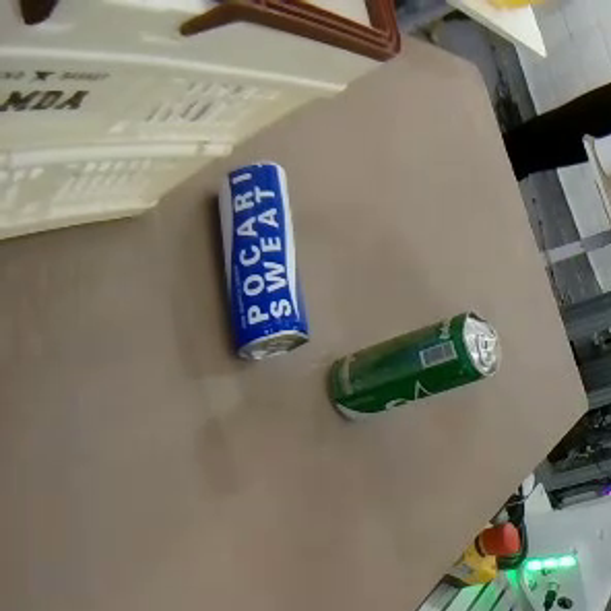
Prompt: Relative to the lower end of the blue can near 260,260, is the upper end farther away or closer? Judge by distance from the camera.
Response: farther away

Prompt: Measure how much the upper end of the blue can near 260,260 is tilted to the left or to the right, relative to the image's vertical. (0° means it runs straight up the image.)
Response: left by 5 deg

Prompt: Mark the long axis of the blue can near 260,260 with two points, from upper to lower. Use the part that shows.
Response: 254,163 and 271,356

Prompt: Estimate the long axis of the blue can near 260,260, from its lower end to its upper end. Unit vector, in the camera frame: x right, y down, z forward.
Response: (-0.14, -0.94, 0.31)

